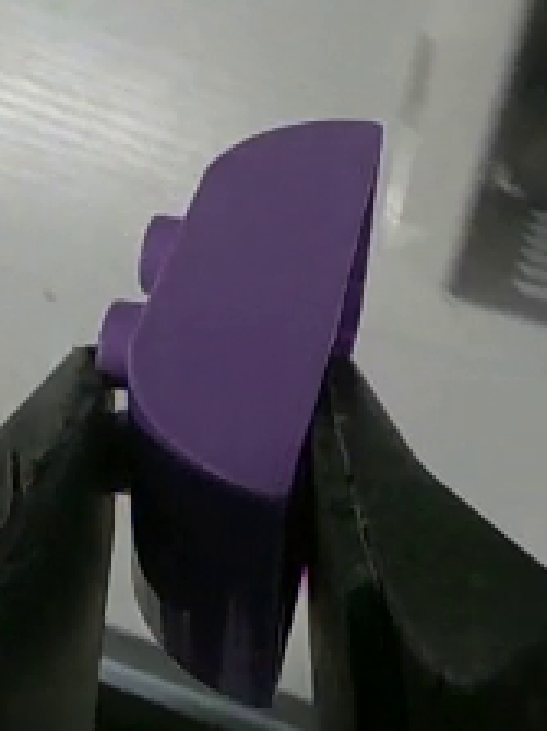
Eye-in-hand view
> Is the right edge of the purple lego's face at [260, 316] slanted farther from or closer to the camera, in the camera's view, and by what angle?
1 degree farther from the camera
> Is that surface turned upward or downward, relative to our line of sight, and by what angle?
38 degrees upward
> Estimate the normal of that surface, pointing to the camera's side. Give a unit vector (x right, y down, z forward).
x=0.02, y=-0.58, z=-0.81
